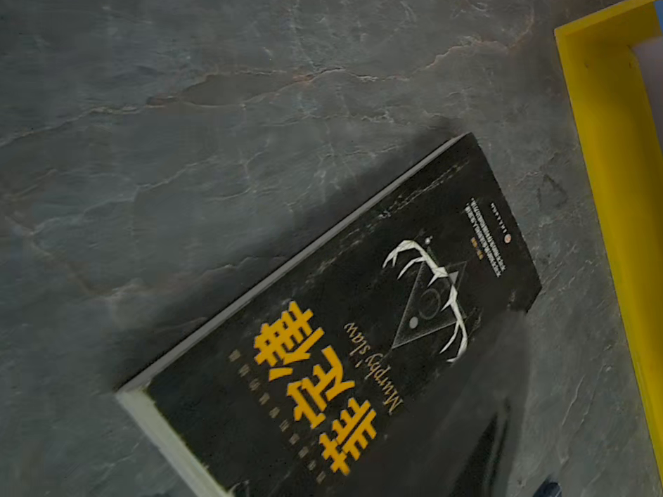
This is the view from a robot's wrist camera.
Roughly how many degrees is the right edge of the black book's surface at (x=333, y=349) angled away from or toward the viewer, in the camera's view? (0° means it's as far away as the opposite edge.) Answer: away by 35°
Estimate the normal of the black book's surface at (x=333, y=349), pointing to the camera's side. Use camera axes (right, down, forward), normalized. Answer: (0.56, -0.05, -0.83)
